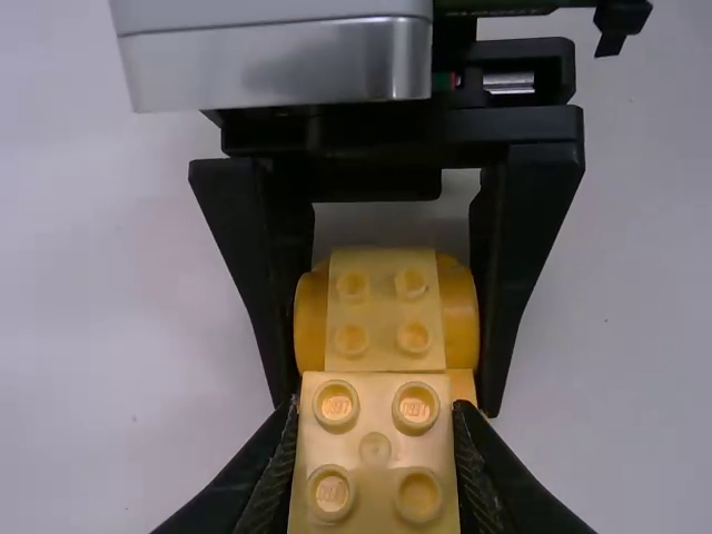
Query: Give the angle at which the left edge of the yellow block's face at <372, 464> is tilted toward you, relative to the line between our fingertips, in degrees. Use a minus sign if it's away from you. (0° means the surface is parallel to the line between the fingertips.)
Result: 0
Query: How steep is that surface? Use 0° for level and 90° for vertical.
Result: 4°
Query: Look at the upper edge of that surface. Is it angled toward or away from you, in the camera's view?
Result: away
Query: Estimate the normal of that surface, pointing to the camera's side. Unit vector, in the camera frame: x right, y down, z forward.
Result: x=-0.02, y=-0.54, z=-0.84
